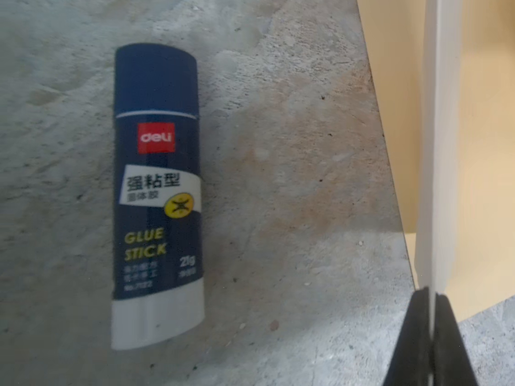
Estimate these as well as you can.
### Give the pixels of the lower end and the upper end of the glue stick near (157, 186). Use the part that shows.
(162, 340) and (154, 43)

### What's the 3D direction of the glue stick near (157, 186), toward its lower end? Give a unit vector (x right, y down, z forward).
x=0.11, y=0.99, z=-0.03

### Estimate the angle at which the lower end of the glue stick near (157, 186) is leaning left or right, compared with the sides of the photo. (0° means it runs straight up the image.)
right by 2 degrees

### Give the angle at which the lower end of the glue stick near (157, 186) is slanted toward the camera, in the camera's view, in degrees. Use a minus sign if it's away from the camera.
5

